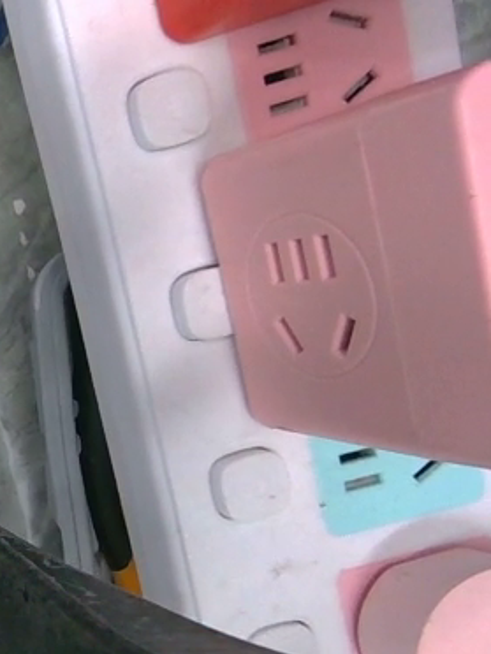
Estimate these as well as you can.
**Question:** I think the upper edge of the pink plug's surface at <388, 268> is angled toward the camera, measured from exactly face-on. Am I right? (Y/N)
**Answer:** Y

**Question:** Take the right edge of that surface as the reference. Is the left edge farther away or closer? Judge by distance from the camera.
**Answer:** Farther away.

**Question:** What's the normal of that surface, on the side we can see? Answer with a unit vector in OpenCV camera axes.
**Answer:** x=-0.82, y=0.23, z=-0.52

